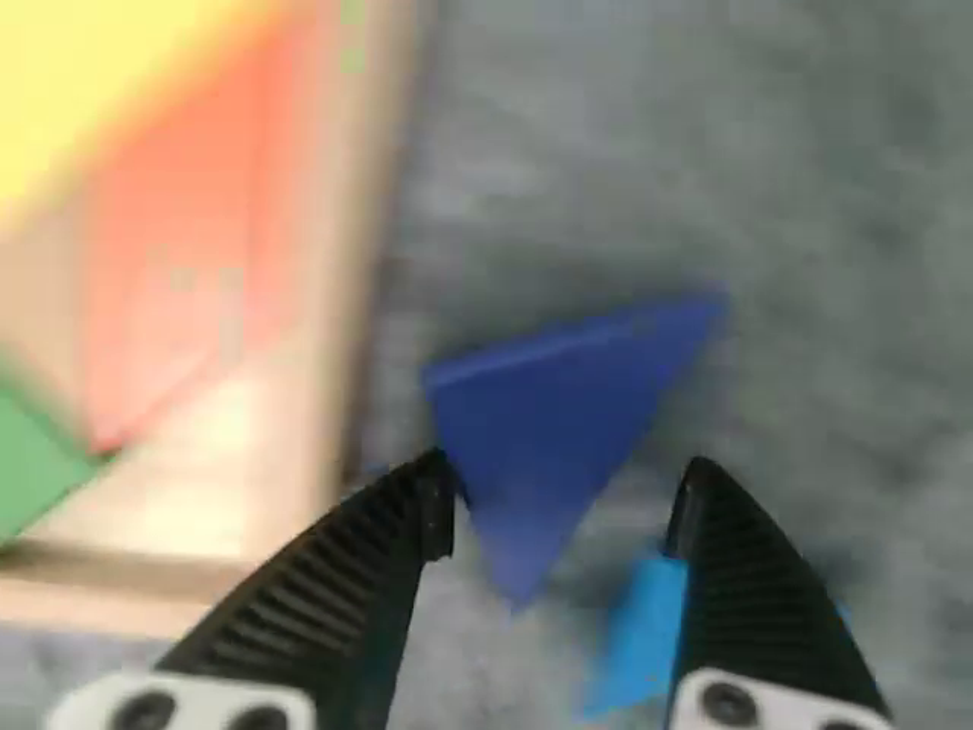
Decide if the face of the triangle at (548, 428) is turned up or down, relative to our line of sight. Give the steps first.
Normal (right, down, forward): (-0.07, 0.37, -0.92)
Result: down

